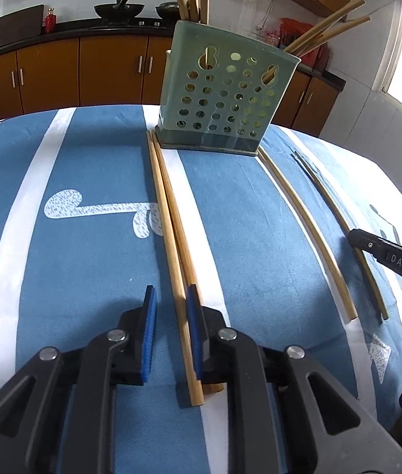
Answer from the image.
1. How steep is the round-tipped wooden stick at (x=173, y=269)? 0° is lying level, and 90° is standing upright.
1°
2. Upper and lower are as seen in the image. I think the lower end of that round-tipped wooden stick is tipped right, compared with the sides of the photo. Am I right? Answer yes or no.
yes
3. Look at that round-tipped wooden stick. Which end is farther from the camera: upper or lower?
upper
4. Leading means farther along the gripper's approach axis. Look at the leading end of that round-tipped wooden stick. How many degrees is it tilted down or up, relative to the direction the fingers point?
up by 40°
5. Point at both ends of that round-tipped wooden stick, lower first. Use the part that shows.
(x=197, y=405) and (x=150, y=131)
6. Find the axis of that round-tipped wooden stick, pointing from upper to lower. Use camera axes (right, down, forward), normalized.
(0.22, 0.81, -0.54)
